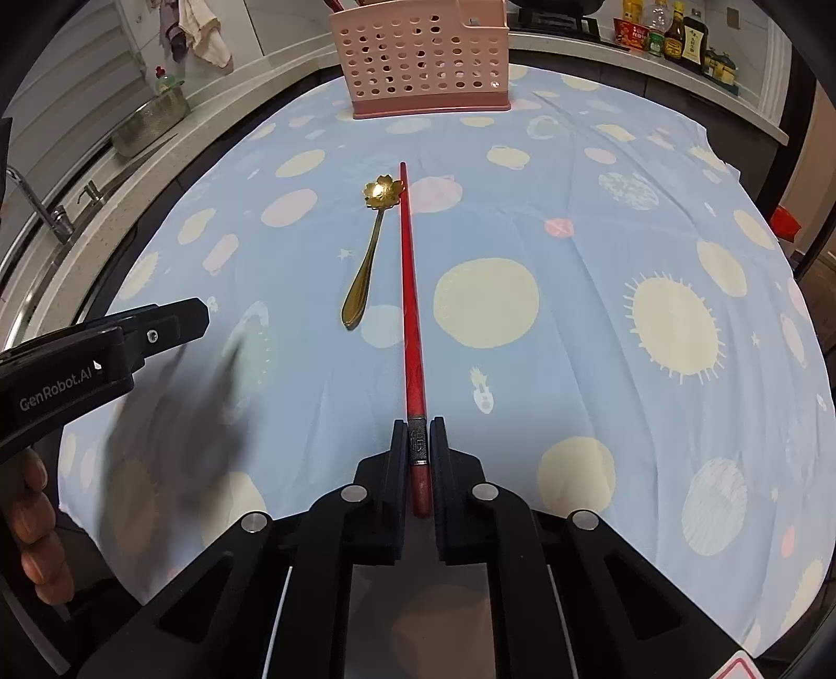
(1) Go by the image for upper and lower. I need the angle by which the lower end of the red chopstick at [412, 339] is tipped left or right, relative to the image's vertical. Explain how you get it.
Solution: Ends: lower [423, 517]; upper [402, 162]
Result: 3° right.
